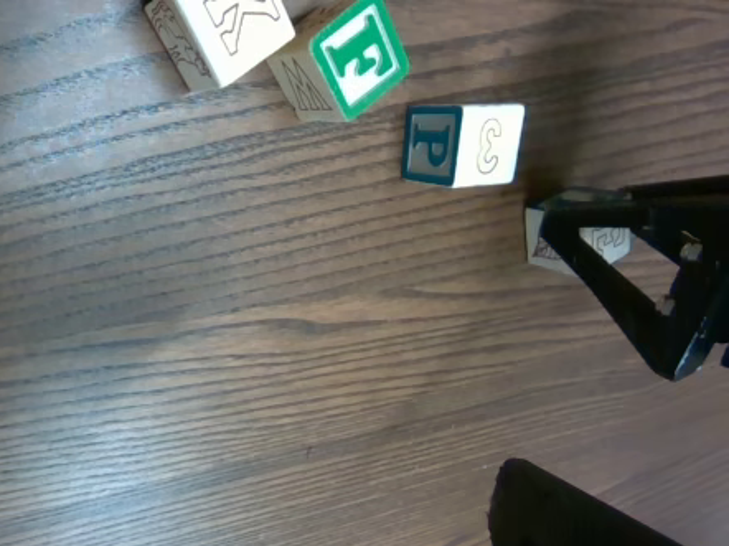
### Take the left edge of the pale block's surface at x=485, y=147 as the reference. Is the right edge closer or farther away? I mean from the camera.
farther away

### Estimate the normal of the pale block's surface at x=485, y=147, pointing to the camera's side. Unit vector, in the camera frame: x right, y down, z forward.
x=0.60, y=0.27, z=-0.75

